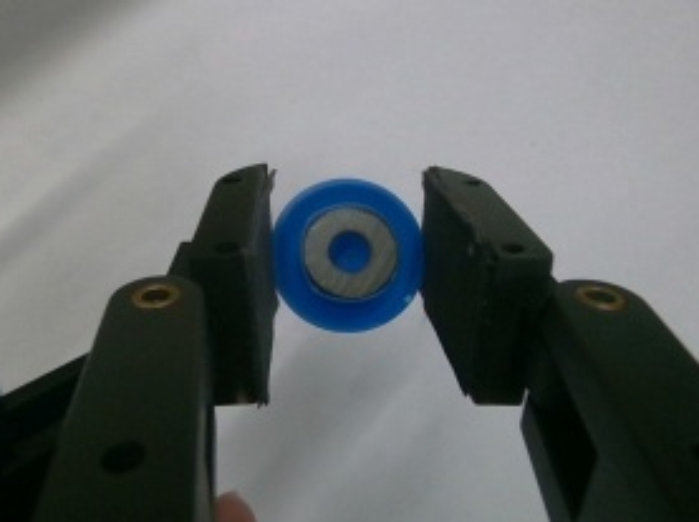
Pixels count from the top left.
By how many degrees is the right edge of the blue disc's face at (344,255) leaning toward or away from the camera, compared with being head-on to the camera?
4° away
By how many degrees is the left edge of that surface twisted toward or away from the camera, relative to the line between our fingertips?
1° toward
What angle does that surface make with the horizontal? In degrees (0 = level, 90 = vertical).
20°
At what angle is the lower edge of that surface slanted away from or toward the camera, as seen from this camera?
0°
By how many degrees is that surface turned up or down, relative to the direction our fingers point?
17° up
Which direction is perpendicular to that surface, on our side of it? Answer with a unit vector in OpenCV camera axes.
x=0.08, y=0.00, z=-1.00
